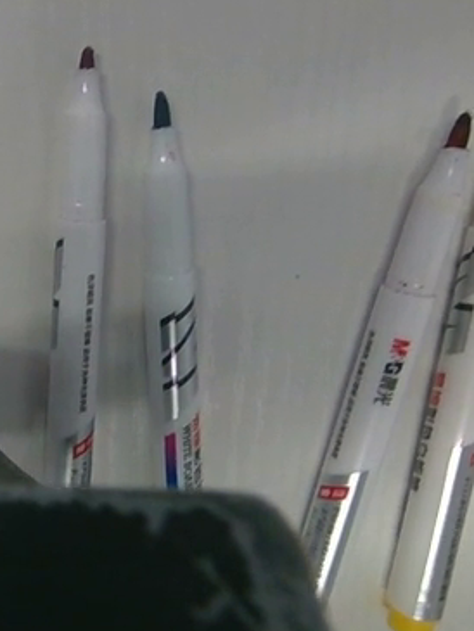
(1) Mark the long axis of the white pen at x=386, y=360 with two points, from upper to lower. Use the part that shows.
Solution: x=470, y=115 and x=305, y=592
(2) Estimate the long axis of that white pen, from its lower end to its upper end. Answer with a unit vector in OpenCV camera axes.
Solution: [0.25, -0.94, -0.24]
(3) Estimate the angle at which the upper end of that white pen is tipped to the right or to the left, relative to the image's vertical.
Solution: Right by 19 deg
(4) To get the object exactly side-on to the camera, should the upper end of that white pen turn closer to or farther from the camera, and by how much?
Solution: Turn it farther from the camera by 15 deg
